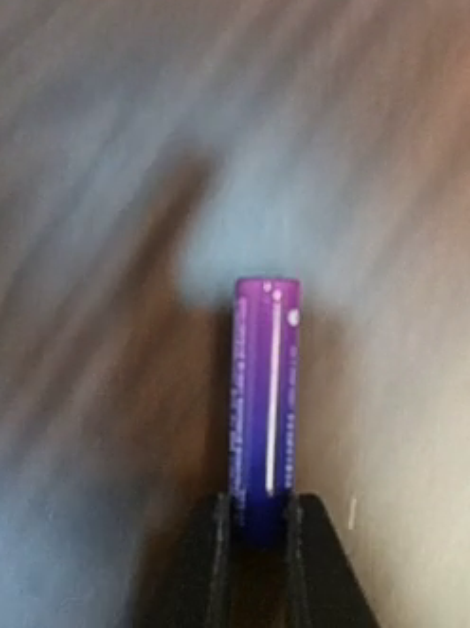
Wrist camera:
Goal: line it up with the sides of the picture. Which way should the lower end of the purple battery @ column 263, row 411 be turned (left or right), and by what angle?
Turn it right by 2°.

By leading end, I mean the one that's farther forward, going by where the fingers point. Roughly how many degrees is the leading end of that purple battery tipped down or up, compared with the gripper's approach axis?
Up by 60°.

